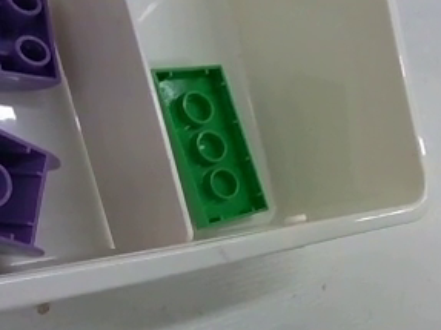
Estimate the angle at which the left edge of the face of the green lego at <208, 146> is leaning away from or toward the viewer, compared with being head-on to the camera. 30 deg toward
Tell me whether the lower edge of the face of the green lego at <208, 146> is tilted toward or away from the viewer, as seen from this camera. toward
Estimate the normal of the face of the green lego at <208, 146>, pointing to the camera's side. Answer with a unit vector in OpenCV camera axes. x=0.50, y=-0.18, z=-0.85
